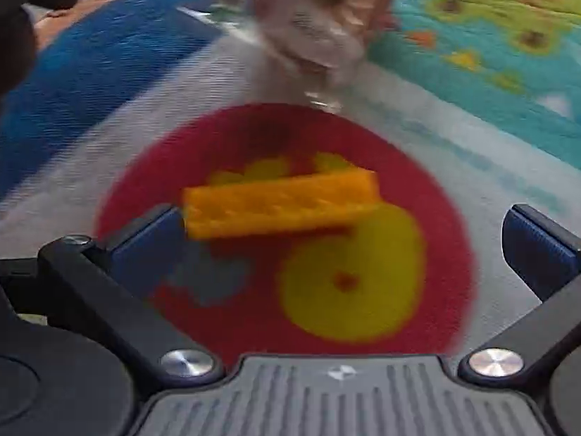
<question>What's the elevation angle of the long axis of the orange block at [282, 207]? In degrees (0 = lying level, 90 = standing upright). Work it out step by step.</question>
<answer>Ends: left [182, 217]; right [383, 193]
Axis, right to left (right, down, forward): [-0.99, 0.13, 0.02]
Up: [-0.08, -0.51, -0.86]
Result: 0°</answer>
